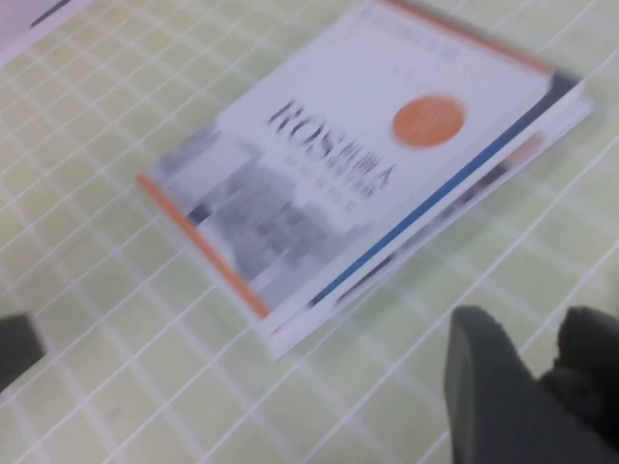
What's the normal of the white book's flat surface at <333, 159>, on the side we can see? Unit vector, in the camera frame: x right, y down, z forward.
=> (-0.25, -0.56, -0.79)
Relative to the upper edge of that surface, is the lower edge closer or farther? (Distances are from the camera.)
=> closer
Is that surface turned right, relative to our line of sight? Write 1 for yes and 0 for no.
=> 0
